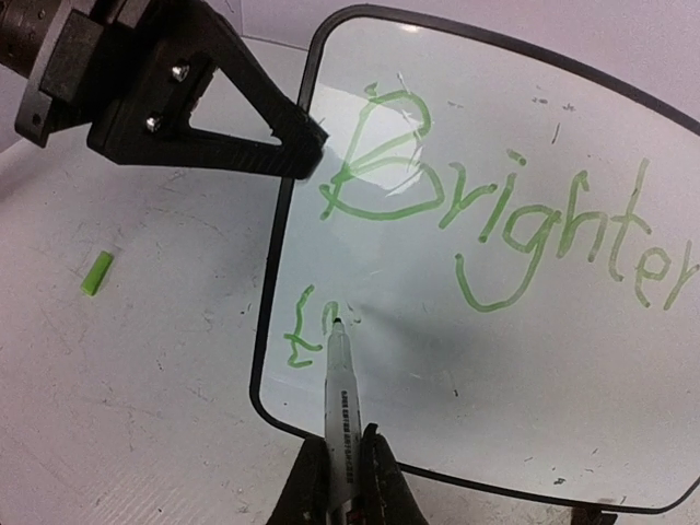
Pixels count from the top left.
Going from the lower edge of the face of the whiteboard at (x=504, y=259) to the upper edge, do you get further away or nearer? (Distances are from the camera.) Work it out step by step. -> Normal (right, down, forward): [-0.26, 0.31, -0.92]
Result: Nearer.
